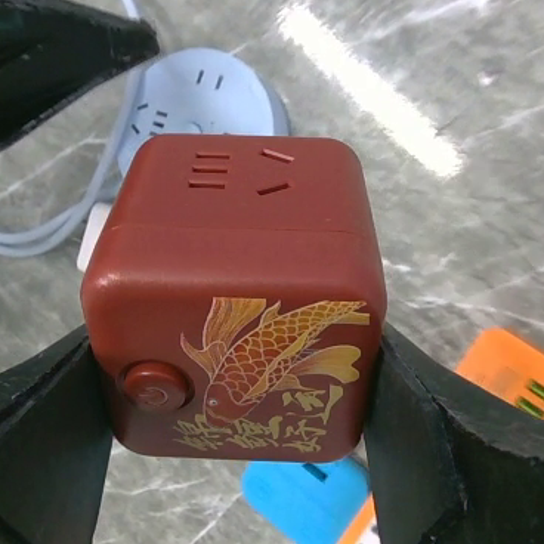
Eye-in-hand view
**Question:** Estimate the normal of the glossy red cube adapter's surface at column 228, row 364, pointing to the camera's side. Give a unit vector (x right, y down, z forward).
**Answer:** (-0.02, 0.63, -0.78)

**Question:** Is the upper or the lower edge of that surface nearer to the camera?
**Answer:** Upper

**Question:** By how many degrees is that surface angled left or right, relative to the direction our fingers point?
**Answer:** 2° left

